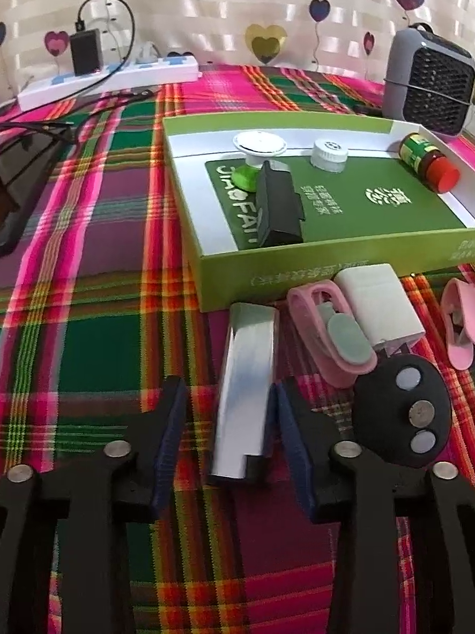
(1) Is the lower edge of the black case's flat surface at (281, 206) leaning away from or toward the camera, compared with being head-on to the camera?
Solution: Toward
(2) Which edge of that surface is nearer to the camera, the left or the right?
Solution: Left
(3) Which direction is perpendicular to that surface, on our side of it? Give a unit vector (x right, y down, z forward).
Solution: (0.19, -0.54, -0.82)
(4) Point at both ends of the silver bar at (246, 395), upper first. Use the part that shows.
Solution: (251, 303) and (239, 485)
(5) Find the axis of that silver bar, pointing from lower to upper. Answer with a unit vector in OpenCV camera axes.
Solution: (0.07, -0.86, 0.51)
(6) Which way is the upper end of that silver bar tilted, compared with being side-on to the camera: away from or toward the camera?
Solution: Away
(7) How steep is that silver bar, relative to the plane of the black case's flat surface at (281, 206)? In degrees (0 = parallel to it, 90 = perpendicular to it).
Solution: 3 degrees
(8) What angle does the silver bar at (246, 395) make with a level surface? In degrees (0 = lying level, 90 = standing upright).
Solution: 3 degrees
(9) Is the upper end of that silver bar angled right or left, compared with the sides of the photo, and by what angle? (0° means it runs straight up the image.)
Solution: Right by 4 degrees
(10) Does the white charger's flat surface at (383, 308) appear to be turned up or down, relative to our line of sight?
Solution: Up
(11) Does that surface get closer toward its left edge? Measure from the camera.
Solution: Yes
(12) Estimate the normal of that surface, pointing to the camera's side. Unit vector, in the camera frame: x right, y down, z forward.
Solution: (0.09, -0.52, -0.85)
